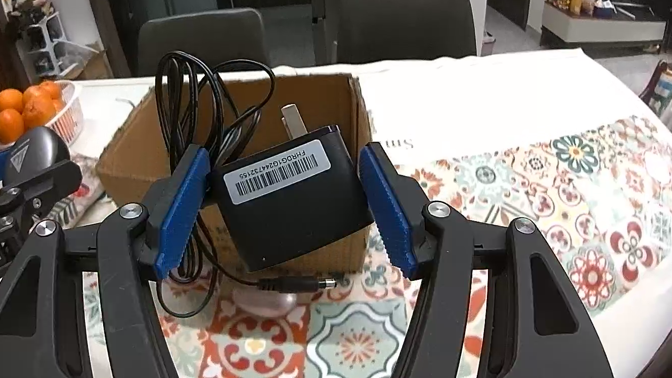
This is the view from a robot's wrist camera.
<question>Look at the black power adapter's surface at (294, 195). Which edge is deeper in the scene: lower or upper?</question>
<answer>upper</answer>
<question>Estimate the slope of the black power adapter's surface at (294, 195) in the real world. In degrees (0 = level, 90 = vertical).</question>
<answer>33 degrees</answer>
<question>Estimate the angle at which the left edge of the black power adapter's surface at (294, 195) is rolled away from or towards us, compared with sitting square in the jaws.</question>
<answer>2 degrees towards</answer>
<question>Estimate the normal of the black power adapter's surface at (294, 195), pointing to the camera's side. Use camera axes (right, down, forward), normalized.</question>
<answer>(0.20, -0.17, -0.96)</answer>
